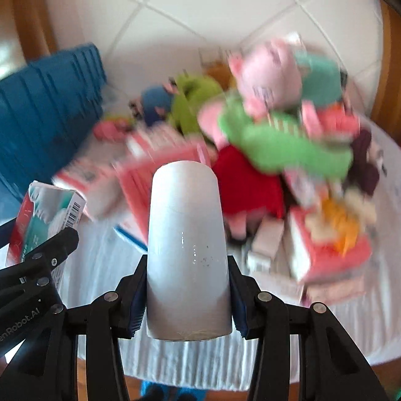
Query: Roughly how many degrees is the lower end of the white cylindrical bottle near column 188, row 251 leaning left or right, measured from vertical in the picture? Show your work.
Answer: Ends: lower column 195, row 341; upper column 182, row 161
Result: 4° right.
